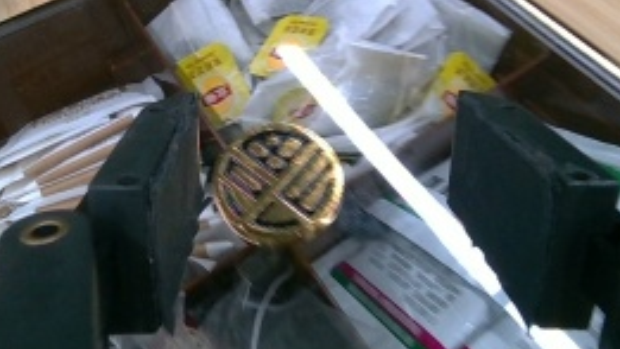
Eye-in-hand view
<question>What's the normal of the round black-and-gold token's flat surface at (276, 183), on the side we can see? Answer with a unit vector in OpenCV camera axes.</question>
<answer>[-0.02, -0.43, -0.90]</answer>
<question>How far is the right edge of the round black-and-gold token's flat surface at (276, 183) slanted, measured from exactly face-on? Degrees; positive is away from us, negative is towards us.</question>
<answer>-5</answer>
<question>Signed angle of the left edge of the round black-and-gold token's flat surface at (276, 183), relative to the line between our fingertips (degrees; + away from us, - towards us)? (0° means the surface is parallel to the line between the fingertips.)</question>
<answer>5</answer>
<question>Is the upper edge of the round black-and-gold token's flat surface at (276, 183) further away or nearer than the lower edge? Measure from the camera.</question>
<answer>Further away.</answer>
